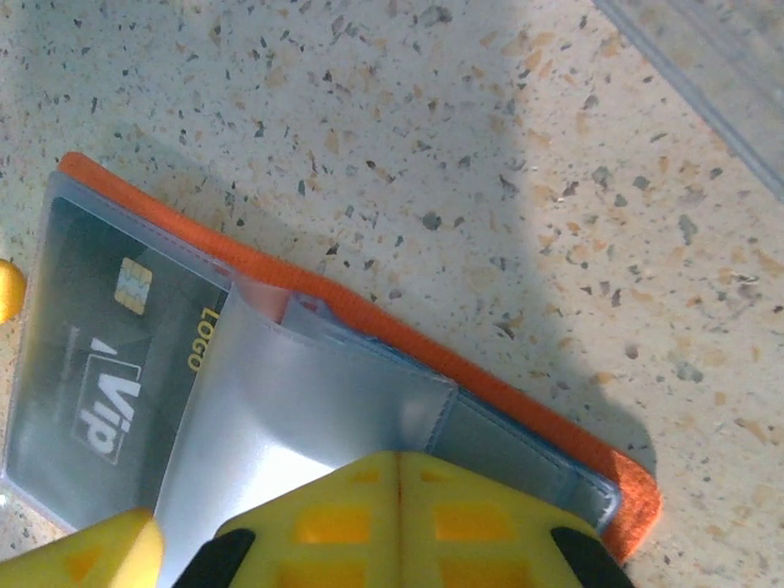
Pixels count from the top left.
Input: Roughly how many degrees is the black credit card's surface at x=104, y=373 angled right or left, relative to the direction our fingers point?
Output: 22° left
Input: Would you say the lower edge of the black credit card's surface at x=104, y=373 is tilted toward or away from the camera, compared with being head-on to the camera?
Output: away
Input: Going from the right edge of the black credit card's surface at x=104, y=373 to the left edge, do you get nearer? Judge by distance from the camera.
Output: nope
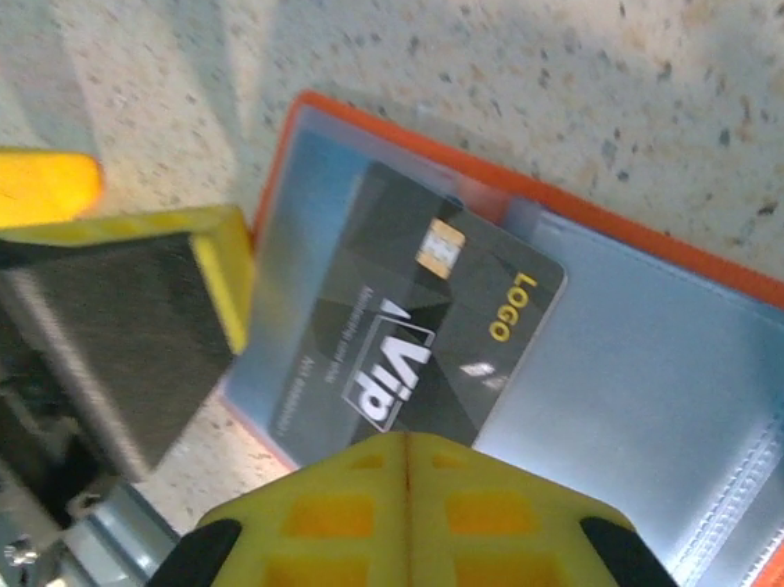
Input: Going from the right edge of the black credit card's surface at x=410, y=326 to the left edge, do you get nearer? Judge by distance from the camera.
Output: nope
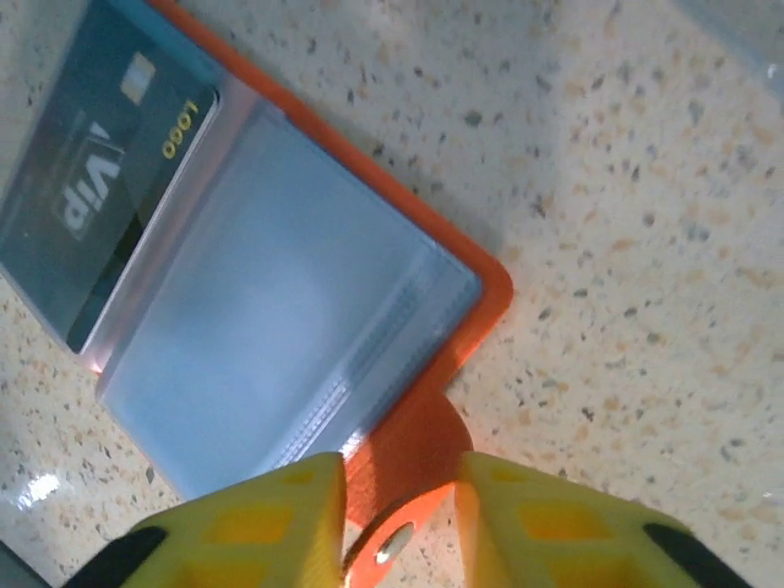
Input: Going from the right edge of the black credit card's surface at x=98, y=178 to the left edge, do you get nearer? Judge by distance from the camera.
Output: nope
